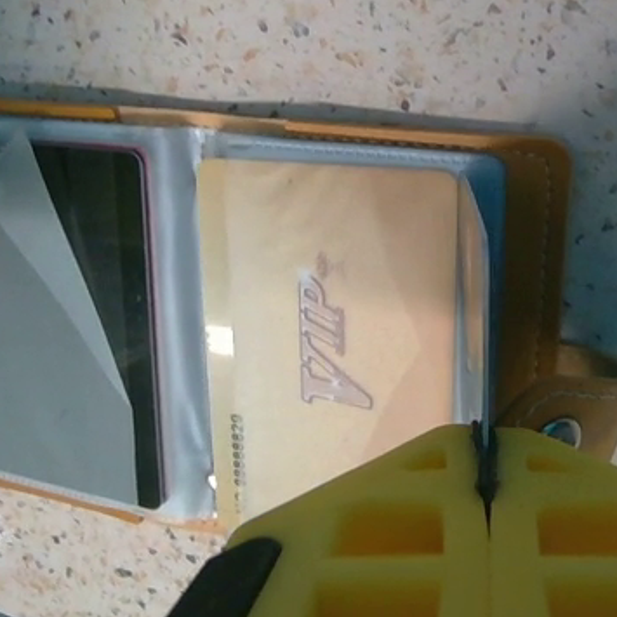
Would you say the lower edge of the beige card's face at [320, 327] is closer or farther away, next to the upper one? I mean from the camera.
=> Farther away
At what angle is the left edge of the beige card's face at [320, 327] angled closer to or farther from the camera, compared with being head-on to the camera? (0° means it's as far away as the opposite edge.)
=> Farther by 28°
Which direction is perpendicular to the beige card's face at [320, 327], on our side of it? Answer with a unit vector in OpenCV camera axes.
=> x=-0.46, y=0.31, z=-0.83
